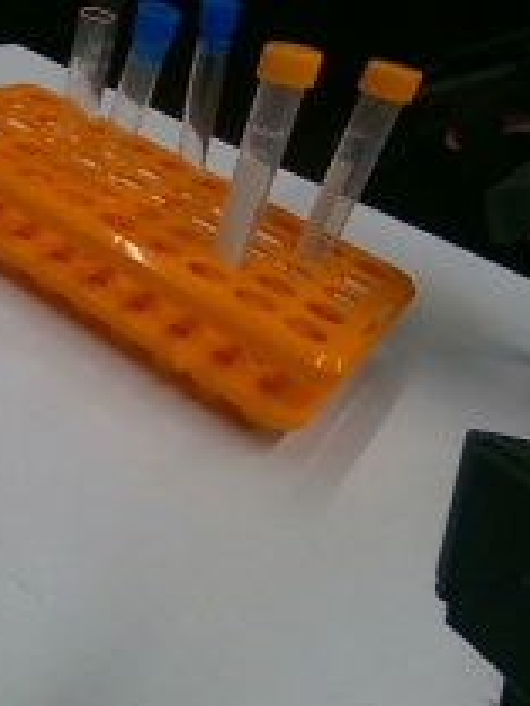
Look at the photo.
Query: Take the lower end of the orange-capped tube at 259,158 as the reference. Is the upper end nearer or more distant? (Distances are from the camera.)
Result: Nearer.
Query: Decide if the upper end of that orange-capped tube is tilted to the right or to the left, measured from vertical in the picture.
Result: To the right.
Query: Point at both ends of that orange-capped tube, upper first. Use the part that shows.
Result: 294,43 and 227,262
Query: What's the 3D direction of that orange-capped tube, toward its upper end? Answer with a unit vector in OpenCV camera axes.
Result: [0.29, -0.84, -0.46]
